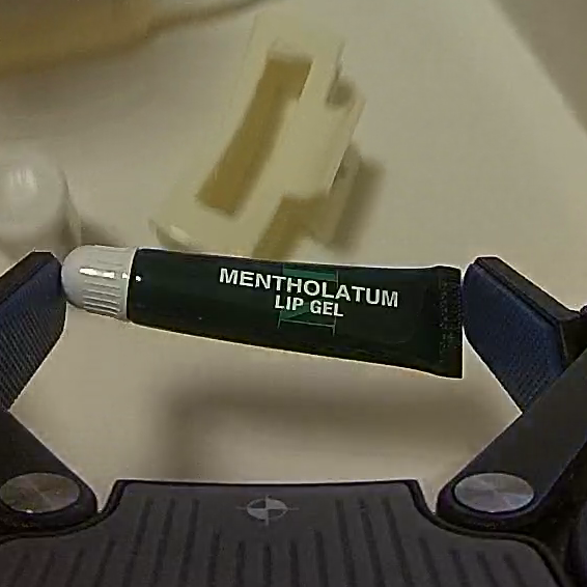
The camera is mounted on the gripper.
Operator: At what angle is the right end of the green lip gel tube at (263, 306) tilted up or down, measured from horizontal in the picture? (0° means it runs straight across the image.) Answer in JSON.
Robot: {"direction": "down", "degrees": 8}
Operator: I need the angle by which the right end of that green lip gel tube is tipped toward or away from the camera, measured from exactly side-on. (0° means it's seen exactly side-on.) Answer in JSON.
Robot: {"direction": "away", "degrees": 2}
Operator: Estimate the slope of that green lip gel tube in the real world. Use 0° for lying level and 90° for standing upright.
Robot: 2 degrees.
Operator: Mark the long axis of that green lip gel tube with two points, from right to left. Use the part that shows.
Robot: (467, 328) and (60, 273)
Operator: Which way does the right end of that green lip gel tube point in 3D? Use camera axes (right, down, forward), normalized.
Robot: [0.99, 0.13, 0.07]
